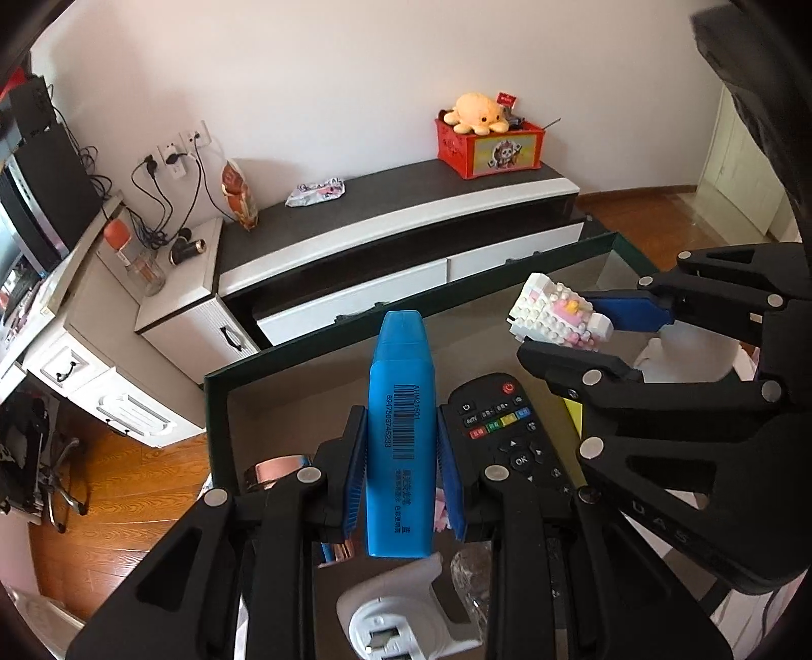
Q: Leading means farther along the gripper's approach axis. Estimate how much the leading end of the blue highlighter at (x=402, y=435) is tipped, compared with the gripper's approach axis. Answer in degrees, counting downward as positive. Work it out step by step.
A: Ends: upper (x=404, y=310); lower (x=398, y=558)
Axis, lower to upper (right, down, forward): [0.01, -0.83, 0.56]
Fingers: [-0.03, -0.25, 0.97]
Result: -42
